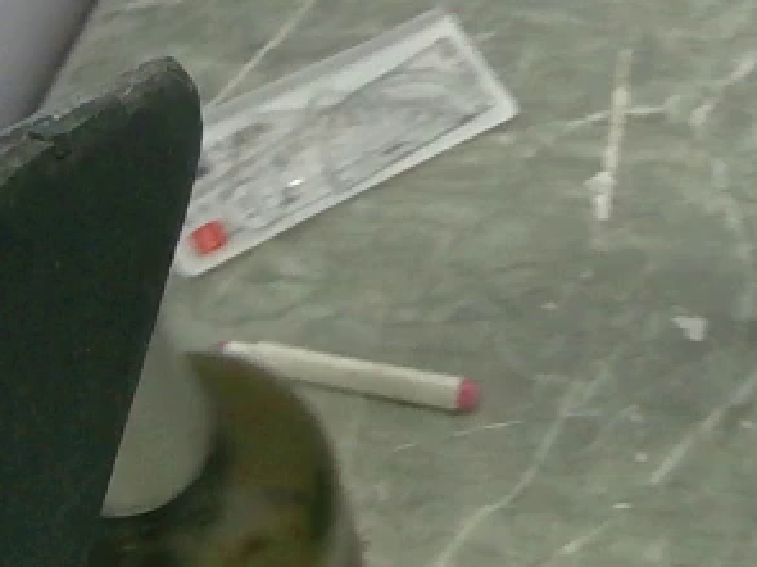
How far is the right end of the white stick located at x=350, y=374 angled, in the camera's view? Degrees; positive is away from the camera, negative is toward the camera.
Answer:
-12
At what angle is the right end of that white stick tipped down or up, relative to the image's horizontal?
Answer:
Down by 11 degrees.
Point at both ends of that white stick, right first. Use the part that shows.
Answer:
x=479, y=400 and x=219, y=348
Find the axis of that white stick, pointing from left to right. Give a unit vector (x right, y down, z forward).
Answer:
[0.96, 0.20, -0.20]
